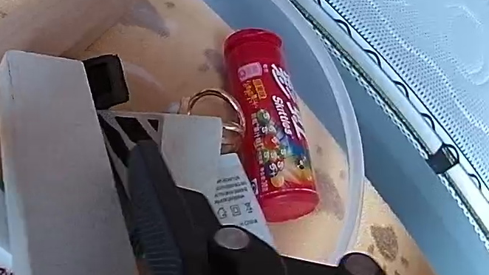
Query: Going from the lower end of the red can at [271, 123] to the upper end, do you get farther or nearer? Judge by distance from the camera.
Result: farther
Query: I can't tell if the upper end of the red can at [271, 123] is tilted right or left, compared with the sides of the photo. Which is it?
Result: left
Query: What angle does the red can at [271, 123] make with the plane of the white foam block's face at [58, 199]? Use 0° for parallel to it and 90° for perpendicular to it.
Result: 7°
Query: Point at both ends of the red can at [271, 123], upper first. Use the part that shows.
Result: [246, 28] and [289, 220]
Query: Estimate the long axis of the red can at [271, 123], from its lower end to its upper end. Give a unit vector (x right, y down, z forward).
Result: (-0.18, -0.87, 0.47)
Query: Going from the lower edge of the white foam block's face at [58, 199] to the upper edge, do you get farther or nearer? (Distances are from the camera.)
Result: farther
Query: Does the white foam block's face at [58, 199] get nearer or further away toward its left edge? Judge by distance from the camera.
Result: nearer
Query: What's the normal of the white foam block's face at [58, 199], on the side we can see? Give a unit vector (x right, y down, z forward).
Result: (0.50, -0.58, -0.64)
